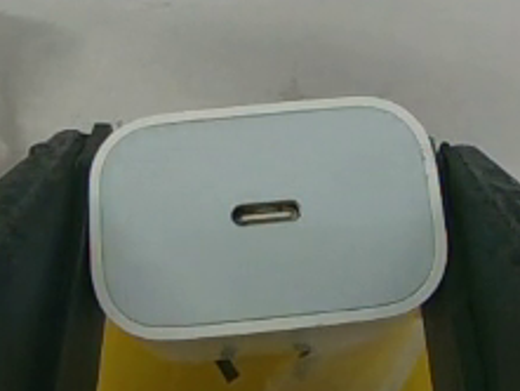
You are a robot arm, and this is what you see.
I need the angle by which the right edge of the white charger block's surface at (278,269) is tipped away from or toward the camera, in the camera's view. 1 degree away
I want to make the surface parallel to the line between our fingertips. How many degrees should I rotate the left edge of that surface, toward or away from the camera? turn it 1 degree away from the camera
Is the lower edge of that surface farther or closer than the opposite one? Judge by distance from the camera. closer
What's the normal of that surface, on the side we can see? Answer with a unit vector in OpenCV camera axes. [0.00, -0.22, -0.97]
